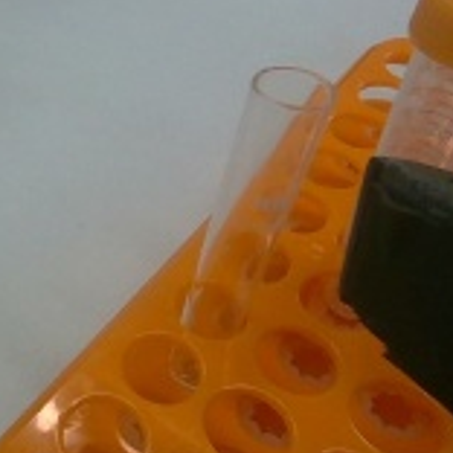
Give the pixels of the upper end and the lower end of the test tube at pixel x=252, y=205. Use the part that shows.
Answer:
x=301, y=68 and x=204, y=336
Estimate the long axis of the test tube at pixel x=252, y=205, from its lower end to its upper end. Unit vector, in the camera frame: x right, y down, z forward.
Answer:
(0.23, -0.72, -0.66)
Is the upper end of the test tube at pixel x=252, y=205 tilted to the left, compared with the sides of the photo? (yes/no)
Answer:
no
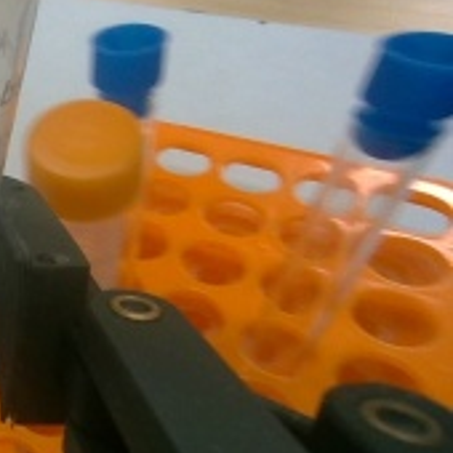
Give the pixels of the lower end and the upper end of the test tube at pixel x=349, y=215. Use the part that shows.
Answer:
x=272, y=368 and x=443, y=35
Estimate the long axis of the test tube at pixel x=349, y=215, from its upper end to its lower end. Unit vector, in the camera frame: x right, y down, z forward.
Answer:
(-0.18, 0.70, 0.69)
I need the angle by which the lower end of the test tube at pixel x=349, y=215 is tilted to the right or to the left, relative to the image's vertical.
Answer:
27° left
